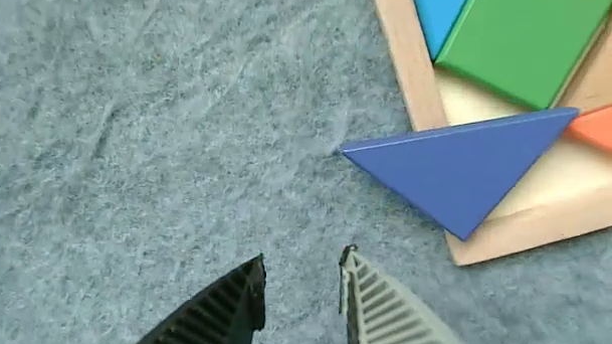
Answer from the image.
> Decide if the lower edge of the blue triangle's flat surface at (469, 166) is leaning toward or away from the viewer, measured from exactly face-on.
away
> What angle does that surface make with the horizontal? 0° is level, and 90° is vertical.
3°
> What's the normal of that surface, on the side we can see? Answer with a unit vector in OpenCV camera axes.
[-0.12, 0.23, -0.96]
